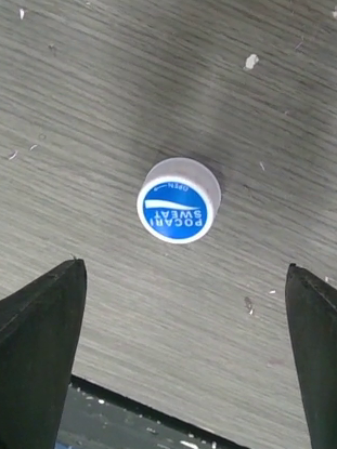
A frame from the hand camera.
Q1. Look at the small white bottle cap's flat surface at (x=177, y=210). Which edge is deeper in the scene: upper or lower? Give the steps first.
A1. Normal (right, down, forward): [-0.21, 0.49, -0.85]
Result: The lower edge.

